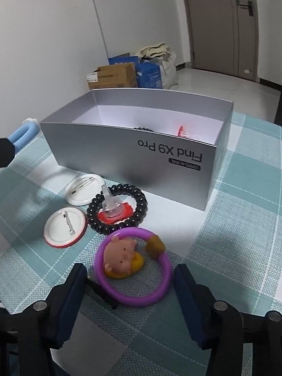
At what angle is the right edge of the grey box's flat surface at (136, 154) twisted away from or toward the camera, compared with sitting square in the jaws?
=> toward by 31 degrees
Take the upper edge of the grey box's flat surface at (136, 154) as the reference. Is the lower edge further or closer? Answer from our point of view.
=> further
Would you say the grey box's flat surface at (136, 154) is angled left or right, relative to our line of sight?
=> left
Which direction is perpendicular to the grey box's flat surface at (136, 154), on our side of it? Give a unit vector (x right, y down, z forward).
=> (-0.48, 0.66, -0.58)
